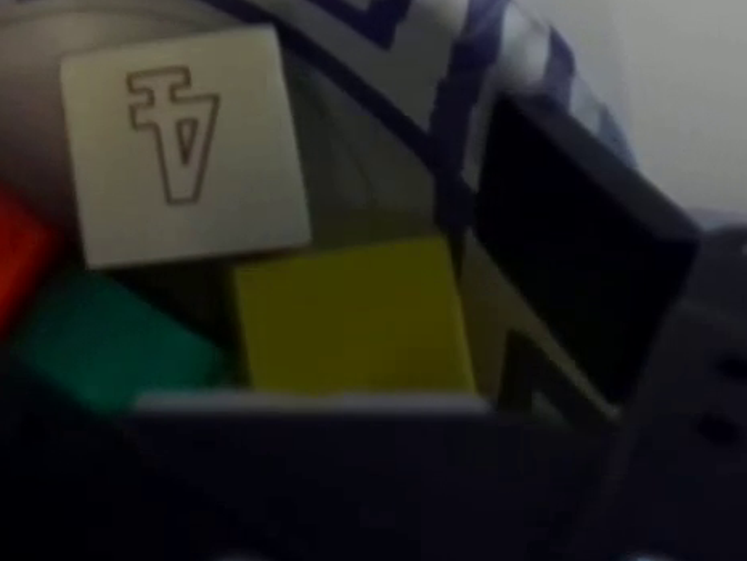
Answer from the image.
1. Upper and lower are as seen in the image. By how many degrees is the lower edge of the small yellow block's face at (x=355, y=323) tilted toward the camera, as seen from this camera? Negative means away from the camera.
-5
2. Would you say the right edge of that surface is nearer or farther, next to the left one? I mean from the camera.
Farther.
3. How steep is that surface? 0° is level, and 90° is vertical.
13 degrees.
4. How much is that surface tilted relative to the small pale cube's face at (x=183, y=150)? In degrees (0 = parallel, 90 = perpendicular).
11 degrees.
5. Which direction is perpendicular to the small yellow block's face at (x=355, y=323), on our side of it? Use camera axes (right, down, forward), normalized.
(0.28, 0.06, -0.96)
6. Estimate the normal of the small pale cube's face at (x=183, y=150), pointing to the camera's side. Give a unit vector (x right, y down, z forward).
(0.18, 0.22, -0.96)
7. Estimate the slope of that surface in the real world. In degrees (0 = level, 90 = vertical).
11 degrees.
